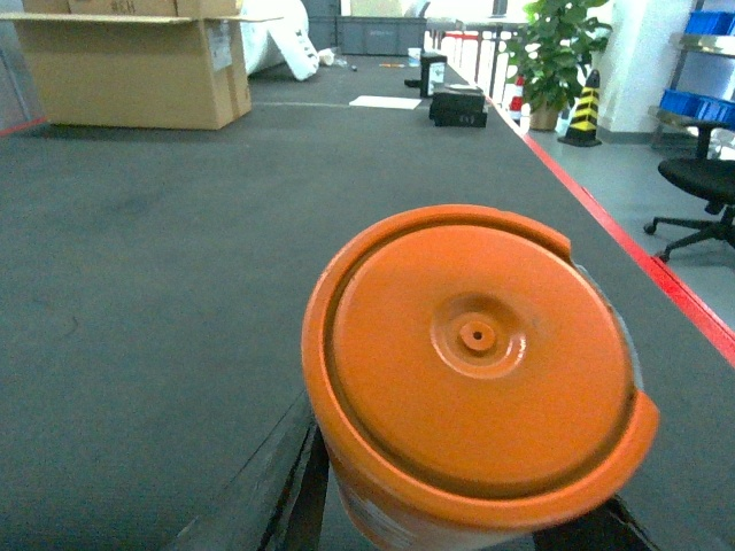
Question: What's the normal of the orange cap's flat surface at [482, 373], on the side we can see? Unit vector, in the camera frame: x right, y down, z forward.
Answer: x=0.00, y=-0.26, z=-0.97

